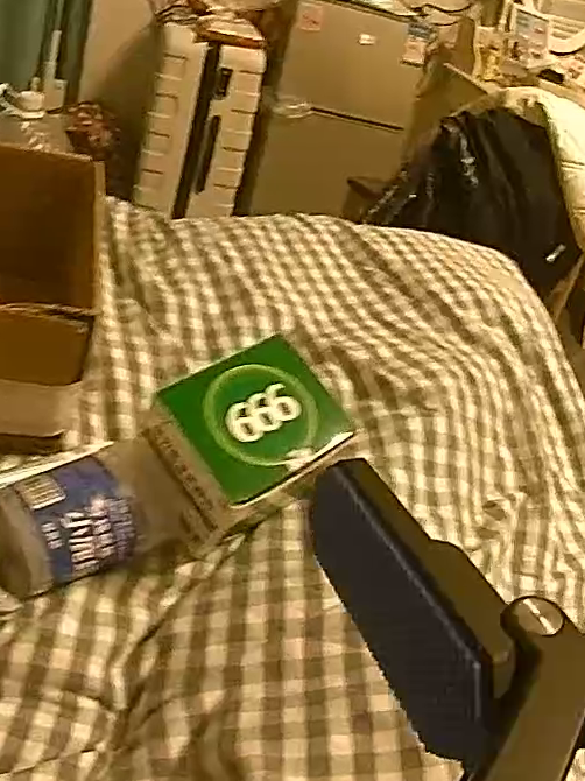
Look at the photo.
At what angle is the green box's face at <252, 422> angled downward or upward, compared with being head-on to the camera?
Upward by 30°.

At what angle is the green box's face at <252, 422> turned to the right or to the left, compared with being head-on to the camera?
To the right by 19°.

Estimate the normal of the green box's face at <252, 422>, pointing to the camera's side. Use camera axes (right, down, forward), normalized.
x=0.33, y=-0.52, z=-0.79

